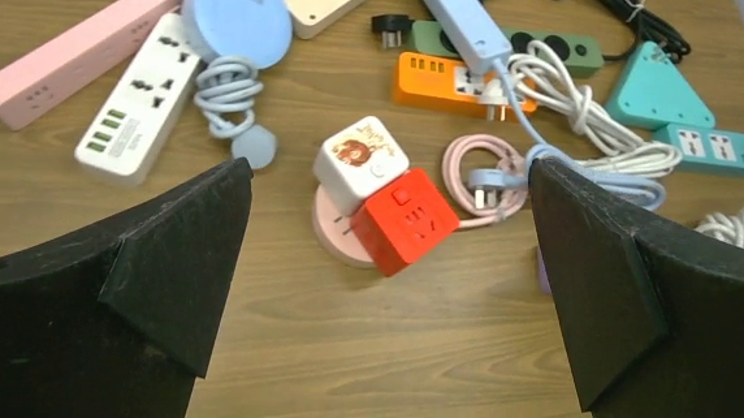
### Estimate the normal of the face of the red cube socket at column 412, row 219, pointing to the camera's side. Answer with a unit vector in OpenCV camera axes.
x=0.25, y=-0.28, z=-0.93

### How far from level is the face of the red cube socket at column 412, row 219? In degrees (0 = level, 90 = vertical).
1 deg.

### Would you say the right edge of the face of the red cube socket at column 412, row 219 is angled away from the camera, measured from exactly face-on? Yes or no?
Yes.

